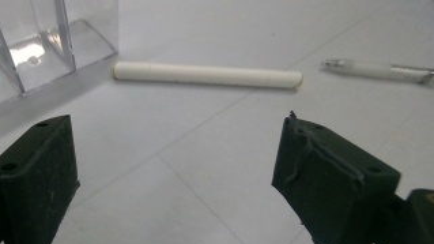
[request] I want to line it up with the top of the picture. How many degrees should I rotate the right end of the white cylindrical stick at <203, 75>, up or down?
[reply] turn it up by 3°
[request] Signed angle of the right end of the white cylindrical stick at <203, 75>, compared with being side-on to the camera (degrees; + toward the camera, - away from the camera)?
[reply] -12
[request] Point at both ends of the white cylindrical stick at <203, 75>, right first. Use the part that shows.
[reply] <301, 81> and <113, 69>
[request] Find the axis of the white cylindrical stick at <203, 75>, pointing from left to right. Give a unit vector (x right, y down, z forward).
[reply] (0.97, 0.06, 0.25)
